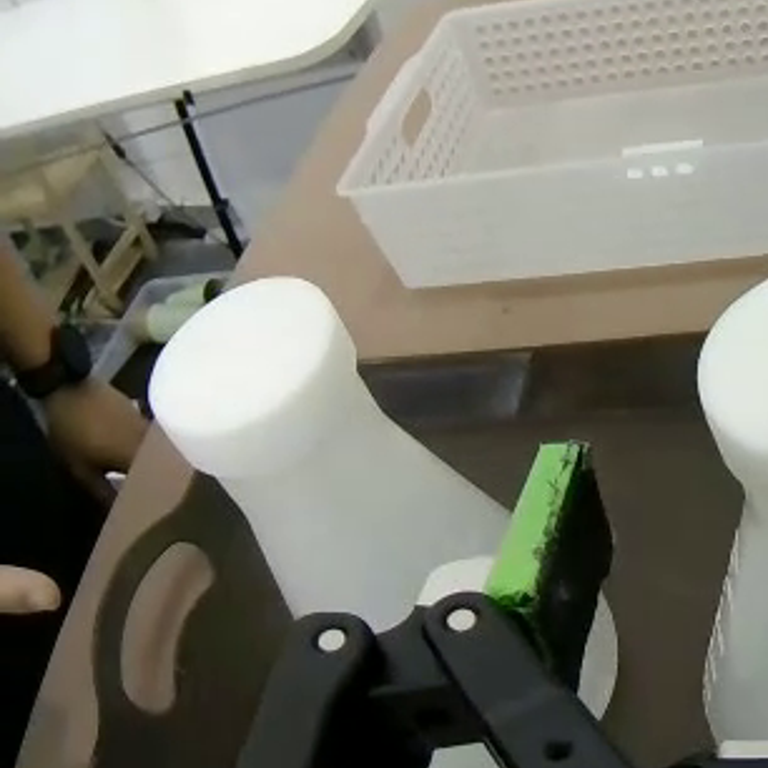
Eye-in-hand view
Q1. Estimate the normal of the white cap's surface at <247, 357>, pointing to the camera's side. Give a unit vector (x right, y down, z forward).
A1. [-0.31, -0.68, -0.66]

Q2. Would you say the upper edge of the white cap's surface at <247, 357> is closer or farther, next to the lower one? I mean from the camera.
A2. Farther.

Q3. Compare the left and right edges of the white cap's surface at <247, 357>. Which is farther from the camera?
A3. The left edge.

